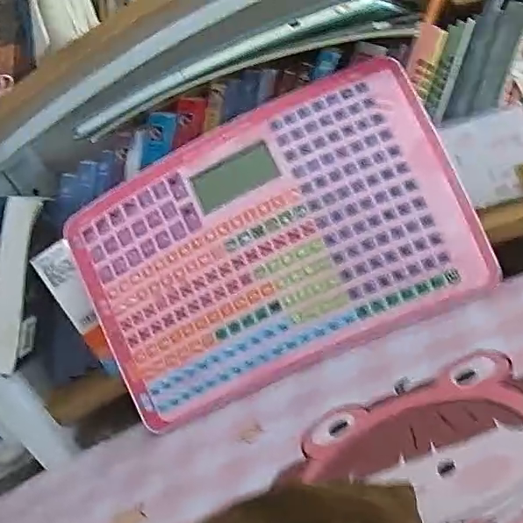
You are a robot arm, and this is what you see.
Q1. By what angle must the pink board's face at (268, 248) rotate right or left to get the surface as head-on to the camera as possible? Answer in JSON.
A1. {"turn": "right", "degrees": 16}

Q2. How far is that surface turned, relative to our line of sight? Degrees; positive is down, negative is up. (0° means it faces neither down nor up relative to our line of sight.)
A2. -8

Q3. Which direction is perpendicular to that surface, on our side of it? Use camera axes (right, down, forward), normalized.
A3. (-0.29, -0.11, -0.95)

